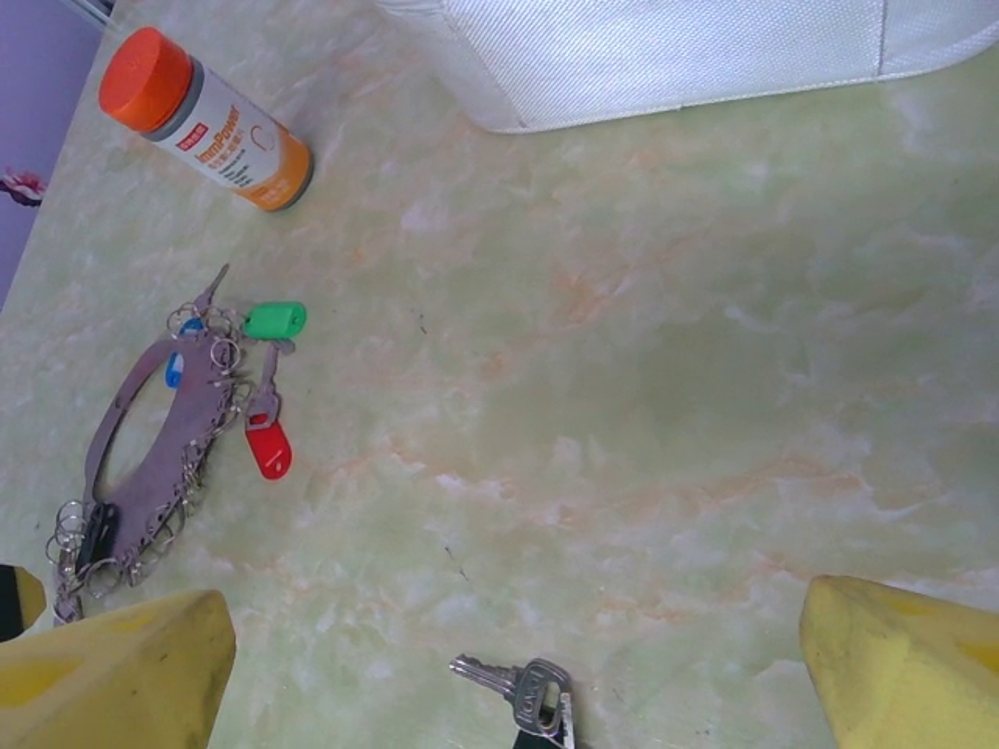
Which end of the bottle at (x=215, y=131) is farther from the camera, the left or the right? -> right
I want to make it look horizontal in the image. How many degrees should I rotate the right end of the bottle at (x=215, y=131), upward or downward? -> turn it up by 36°
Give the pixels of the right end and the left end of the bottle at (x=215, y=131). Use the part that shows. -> (x=302, y=193) and (x=112, y=56)
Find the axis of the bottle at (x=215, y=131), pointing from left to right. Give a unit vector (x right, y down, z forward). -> (0.48, 0.29, 0.83)
